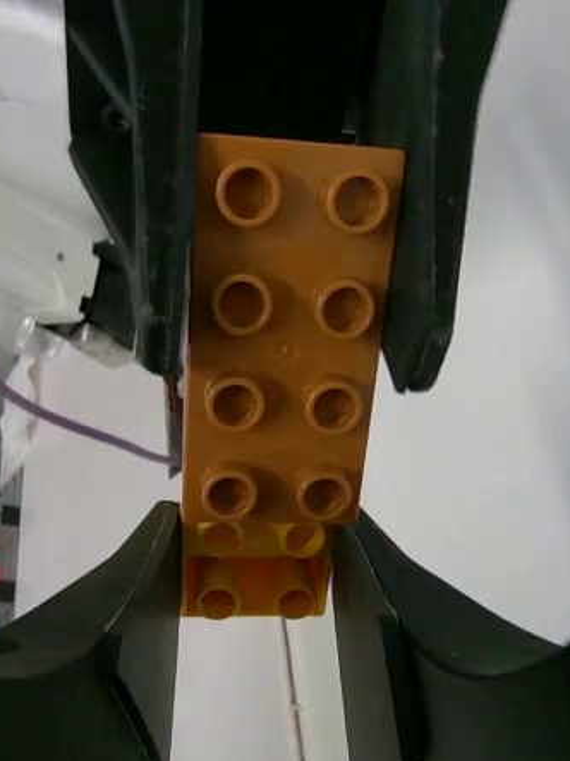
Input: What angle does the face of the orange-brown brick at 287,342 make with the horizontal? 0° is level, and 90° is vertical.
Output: 68°
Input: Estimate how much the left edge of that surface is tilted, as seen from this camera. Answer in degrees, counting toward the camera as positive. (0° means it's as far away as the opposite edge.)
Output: 7
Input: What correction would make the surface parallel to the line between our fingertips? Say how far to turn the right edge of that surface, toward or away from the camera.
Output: Turn it toward the camera by 5°
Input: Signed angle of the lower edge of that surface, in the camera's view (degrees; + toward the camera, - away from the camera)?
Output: -17
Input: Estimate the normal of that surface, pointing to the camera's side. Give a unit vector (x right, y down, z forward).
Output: x=0.12, y=0.35, z=-0.93
